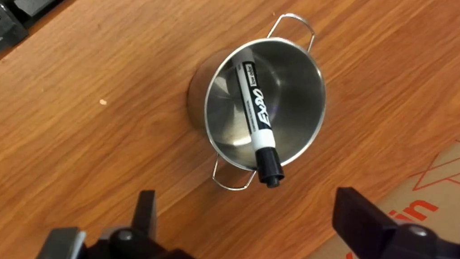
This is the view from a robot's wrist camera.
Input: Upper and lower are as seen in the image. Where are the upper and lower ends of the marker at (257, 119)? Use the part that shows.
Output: (242, 49) and (272, 187)
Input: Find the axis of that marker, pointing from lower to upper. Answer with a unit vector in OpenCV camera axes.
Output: (-0.17, -0.89, 0.43)
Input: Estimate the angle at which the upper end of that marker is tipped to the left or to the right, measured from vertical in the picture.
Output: 12 degrees to the left
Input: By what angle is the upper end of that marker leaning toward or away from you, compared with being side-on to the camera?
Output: 27 degrees away from me
